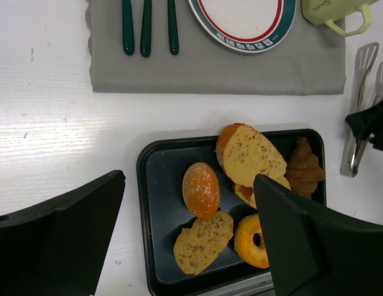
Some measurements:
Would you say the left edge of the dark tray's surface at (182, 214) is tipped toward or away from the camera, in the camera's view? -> toward
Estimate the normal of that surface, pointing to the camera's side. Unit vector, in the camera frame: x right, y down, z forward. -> [0.31, 0.03, -0.95]
